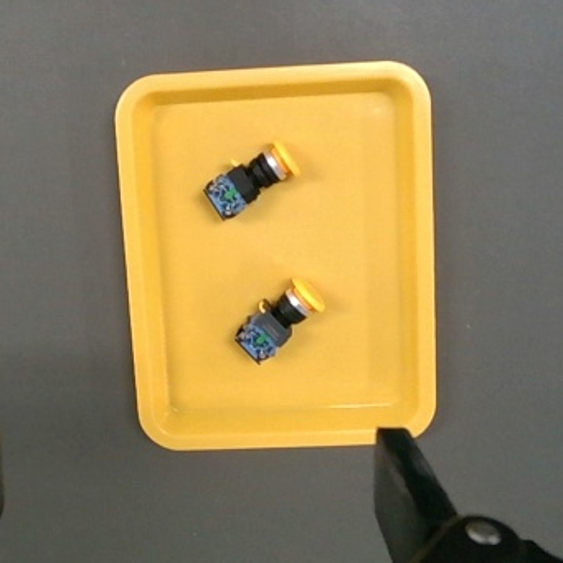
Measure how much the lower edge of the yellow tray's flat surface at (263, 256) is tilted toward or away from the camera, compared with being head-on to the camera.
10 degrees away from the camera
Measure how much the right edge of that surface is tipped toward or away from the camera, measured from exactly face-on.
1 degree away from the camera
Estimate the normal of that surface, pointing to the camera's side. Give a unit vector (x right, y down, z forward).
(0.05, 0.21, -0.98)
